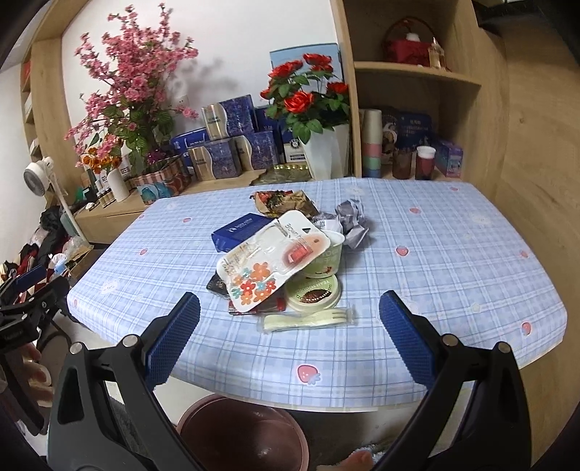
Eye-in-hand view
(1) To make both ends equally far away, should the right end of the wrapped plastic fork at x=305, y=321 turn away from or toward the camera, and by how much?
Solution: Turn it away from the camera by 8 degrees.
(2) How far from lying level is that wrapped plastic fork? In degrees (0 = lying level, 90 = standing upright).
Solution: 4 degrees.
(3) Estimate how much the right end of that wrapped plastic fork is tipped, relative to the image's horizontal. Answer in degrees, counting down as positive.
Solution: -6
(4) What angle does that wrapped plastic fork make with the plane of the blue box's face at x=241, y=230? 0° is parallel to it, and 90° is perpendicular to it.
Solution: 12 degrees.
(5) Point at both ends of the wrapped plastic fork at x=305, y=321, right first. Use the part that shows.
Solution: x=349, y=314 and x=261, y=324
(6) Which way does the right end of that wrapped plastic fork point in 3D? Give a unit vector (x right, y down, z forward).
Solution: [0.98, -0.16, -0.15]
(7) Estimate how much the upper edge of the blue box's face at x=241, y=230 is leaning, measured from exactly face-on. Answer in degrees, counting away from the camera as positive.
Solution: 63
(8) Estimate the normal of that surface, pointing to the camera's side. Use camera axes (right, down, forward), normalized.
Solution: [0.00, -0.87, -0.49]
